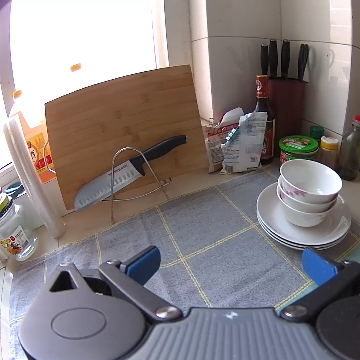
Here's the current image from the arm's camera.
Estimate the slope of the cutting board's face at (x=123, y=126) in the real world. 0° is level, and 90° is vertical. 68°.
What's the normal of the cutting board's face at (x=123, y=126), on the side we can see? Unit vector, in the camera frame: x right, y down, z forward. [0.18, 0.13, -0.98]
